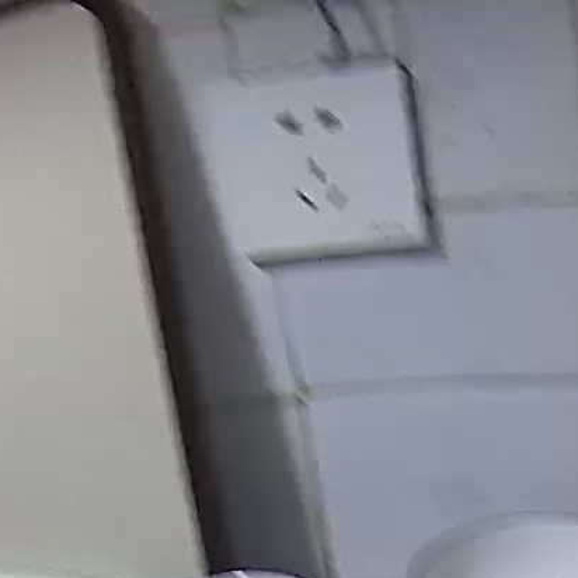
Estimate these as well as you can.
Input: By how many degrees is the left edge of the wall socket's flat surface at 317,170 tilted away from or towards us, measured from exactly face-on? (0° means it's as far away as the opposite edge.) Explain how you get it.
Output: Normal (right, down, forward): [-0.22, 0.26, -0.94]
Result: Away by 11°.
